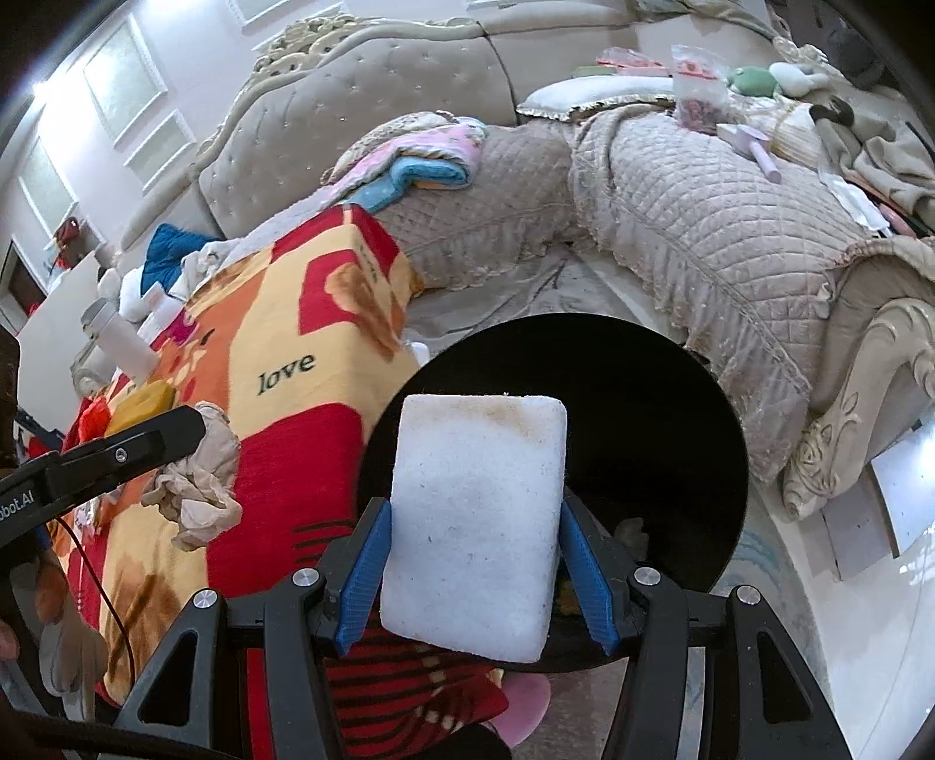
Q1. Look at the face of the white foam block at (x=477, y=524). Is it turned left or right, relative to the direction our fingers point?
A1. left

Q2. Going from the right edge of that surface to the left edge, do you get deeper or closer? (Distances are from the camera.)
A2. deeper

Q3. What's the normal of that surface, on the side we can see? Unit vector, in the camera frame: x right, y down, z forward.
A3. [-0.29, -0.36, -0.89]

